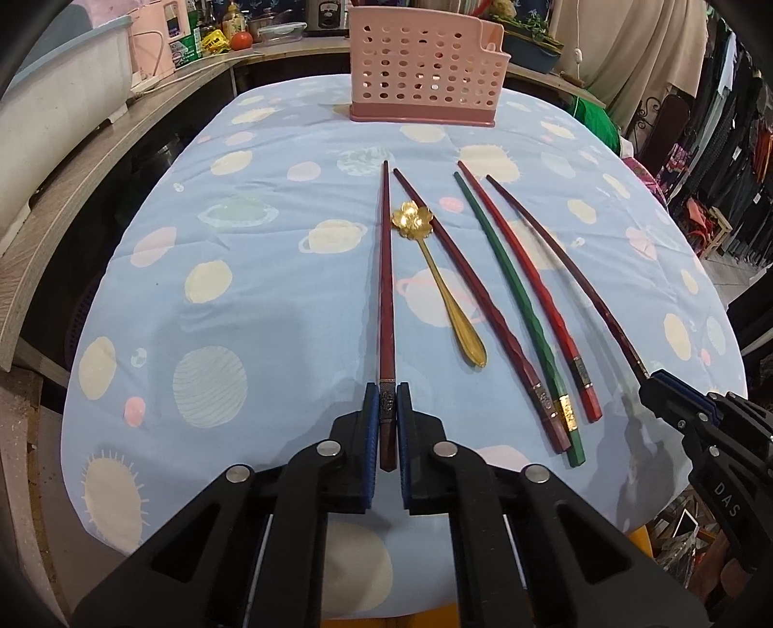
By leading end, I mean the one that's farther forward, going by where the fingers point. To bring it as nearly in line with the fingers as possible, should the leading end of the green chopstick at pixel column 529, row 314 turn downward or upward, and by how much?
Turn it 44° downward
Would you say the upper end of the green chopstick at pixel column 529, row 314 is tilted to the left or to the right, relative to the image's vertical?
To the left
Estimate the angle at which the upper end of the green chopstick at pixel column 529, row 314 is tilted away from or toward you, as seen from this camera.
29° away from me
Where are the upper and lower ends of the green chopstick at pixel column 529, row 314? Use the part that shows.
column 454, row 172 and column 579, row 465
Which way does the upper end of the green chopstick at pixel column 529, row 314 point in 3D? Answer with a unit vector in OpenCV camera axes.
[-0.17, -0.85, 0.50]
